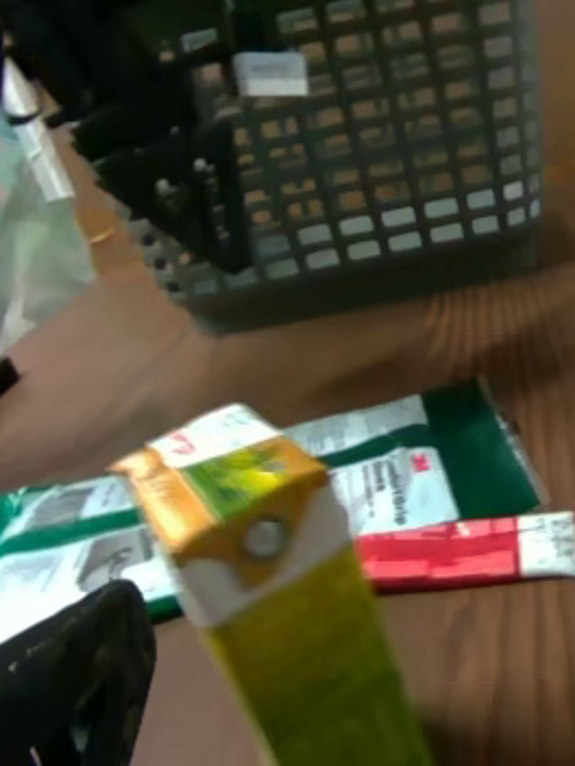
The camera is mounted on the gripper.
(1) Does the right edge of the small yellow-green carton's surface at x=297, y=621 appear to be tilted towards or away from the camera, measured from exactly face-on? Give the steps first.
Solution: Normal (right, down, forward): x=0.36, y=0.30, z=-0.88
Result: away from the camera
